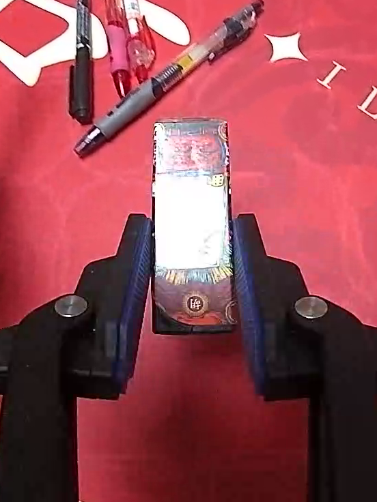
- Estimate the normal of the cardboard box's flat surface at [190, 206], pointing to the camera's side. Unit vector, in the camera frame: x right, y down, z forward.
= (-0.03, -0.18, -0.98)
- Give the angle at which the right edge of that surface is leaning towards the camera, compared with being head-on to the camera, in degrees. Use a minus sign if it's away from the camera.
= 1
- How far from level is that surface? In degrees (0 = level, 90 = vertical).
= 6 degrees
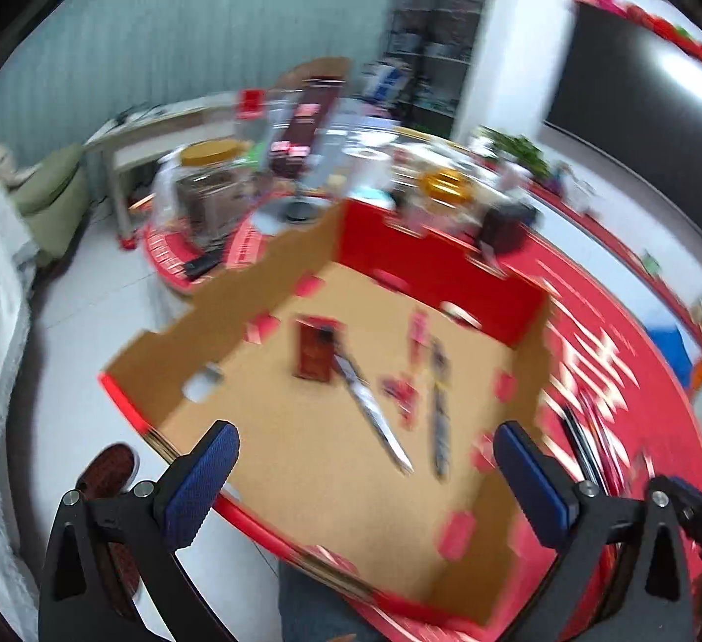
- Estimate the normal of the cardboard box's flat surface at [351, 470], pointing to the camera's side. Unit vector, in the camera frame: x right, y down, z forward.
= (0.13, -0.68, -0.72)
